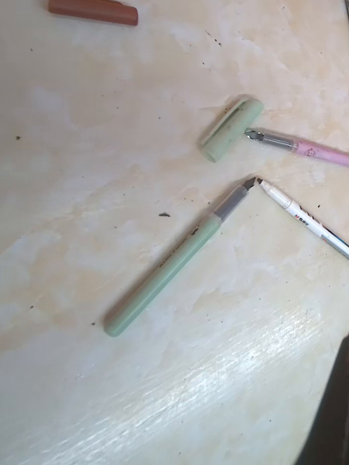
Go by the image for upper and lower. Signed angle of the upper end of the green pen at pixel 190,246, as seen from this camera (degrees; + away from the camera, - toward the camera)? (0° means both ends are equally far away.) 5
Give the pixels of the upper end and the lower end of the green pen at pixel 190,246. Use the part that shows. 254,177 and 107,333
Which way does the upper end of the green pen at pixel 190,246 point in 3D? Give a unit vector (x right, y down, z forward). (0.68, -0.73, 0.09)
